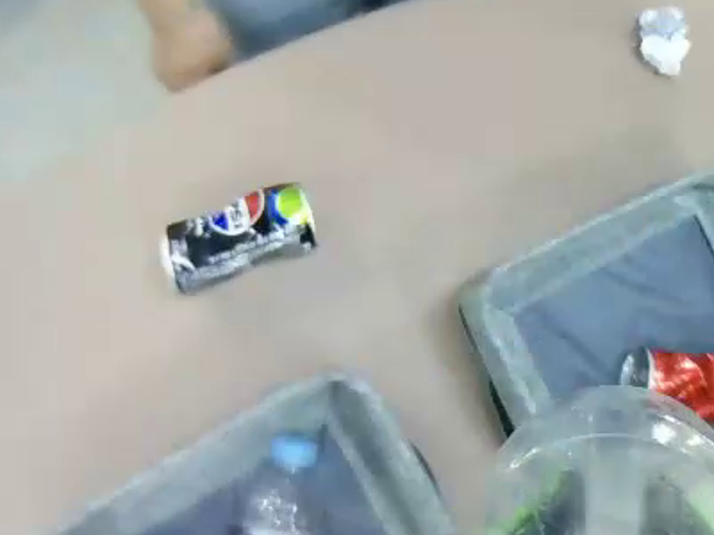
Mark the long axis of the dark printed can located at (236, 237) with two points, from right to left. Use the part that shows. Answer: (309, 208) and (164, 267)
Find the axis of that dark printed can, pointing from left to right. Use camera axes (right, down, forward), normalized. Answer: x=0.93, y=-0.35, z=0.11
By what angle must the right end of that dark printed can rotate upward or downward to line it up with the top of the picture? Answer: Turn it down by 22°.
